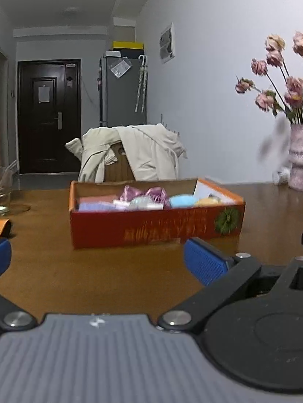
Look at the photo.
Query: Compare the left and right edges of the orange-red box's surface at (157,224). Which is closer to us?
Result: Left
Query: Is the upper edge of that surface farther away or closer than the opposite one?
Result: Closer
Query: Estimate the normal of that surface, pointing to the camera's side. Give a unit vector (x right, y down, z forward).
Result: x=0.26, y=0.31, z=-0.91
